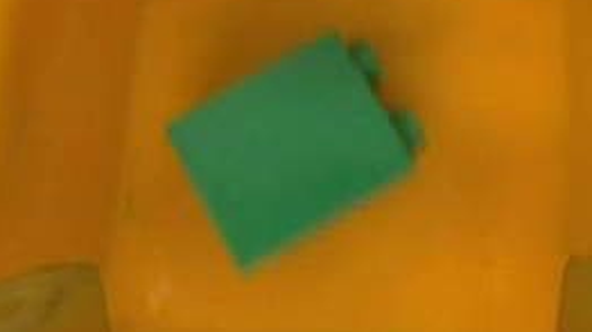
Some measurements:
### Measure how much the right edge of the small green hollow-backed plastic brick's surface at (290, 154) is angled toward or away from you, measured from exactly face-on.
4 degrees toward me

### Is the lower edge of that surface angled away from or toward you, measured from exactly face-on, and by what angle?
1 degree toward me

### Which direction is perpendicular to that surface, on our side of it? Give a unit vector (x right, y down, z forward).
[-0.06, -0.01, -1.00]

